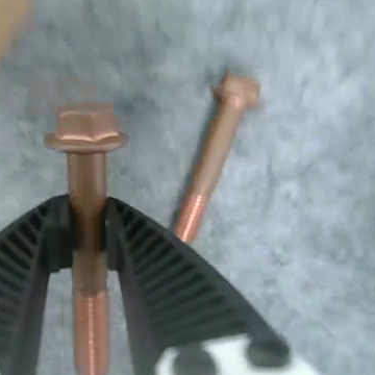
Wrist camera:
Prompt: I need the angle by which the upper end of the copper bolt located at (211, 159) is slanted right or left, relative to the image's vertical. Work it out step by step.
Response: Ends: upper (242, 76); lower (181, 241)
Result: 20° right

